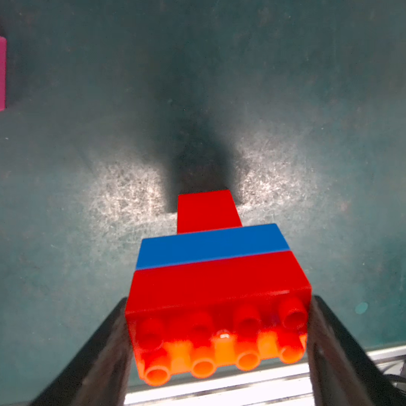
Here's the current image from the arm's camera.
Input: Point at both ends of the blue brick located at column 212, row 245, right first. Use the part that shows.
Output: column 287, row 235 and column 135, row 256
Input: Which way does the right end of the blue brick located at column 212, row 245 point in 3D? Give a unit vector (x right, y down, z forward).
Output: (0.99, -0.11, 0.03)
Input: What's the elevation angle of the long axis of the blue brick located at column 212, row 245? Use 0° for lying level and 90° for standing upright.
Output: 1 degree
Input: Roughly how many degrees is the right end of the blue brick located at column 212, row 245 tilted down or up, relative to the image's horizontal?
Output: Up by 8 degrees
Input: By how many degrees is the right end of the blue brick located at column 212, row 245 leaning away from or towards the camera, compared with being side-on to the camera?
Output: Away by 3 degrees
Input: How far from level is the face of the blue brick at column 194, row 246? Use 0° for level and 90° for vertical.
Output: 83 degrees
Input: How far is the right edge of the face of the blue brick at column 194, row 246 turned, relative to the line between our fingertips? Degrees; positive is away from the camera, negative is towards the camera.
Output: -2
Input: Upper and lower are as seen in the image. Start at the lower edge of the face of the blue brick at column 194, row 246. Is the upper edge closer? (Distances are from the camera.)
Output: No
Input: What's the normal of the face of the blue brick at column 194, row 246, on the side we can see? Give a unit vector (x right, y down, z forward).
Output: (-0.06, -0.83, -0.56)
